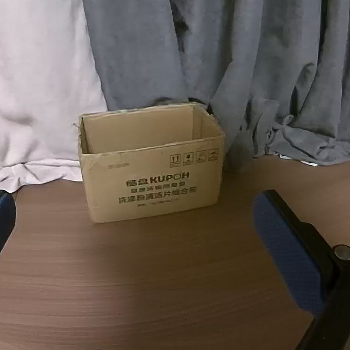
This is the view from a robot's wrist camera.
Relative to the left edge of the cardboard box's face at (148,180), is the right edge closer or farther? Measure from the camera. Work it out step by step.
Normal (right, down, forward): x=0.26, y=0.60, z=-0.76
Result: farther
